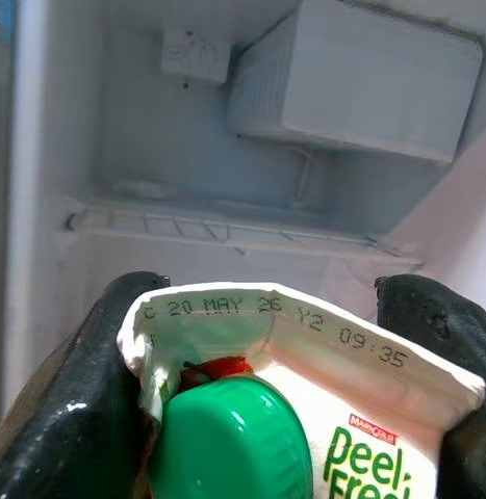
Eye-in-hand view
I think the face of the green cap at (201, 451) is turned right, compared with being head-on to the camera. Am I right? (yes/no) no
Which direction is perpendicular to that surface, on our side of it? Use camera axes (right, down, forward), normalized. x=-0.45, y=-0.08, z=-0.89
